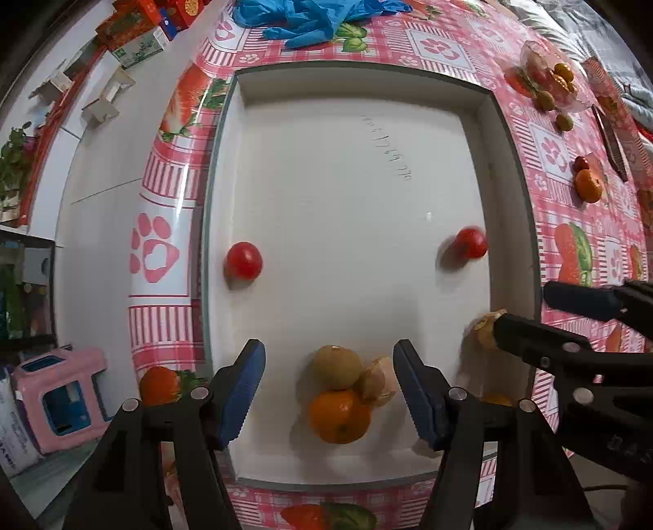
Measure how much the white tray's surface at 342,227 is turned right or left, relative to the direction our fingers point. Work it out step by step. Normal (right, down, forward): [0.00, -0.10, -1.00]
Fingers: [0.00, -0.21, 0.98]
Result: 0°
